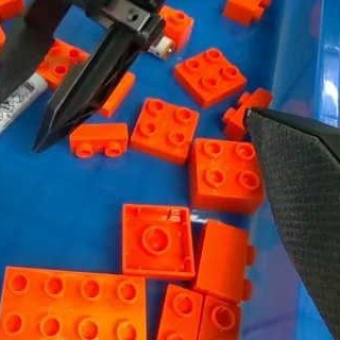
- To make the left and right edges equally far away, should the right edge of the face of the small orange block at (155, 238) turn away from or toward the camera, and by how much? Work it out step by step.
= Normal (right, down, forward): [0.15, -0.46, -0.88]
Result: Turn it 8° toward the camera
